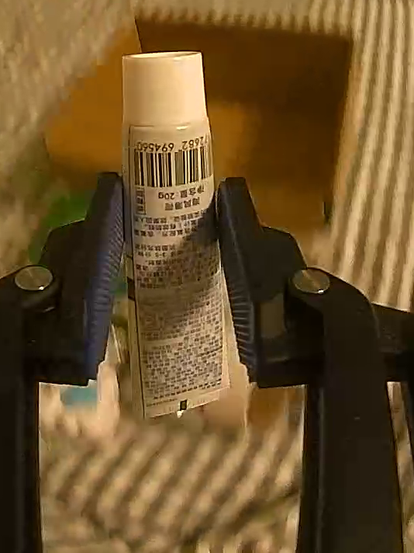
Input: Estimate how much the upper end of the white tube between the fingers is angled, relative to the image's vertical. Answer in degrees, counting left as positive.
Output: 4
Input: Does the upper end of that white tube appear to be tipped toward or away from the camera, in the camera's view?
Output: Toward the camera
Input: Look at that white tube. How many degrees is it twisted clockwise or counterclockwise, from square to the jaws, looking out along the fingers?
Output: Counterclockwise by 4°
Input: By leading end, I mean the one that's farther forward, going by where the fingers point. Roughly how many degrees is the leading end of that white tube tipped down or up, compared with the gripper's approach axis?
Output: Up by 73°
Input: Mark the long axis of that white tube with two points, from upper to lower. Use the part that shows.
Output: column 161, row 52 and column 183, row 416
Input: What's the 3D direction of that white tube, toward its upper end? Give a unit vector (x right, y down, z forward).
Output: [-0.04, -0.92, -0.40]
